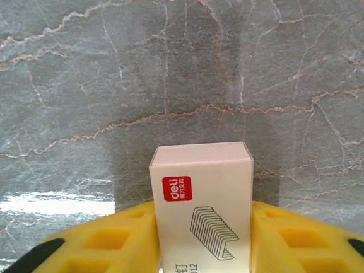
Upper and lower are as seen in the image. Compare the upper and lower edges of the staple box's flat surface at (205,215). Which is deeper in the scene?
Lower
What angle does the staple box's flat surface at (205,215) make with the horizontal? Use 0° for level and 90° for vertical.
3°
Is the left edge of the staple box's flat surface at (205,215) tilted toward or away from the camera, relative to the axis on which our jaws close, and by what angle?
2° toward
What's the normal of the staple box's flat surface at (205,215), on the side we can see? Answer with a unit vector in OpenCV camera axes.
x=-0.05, y=0.31, z=-0.95
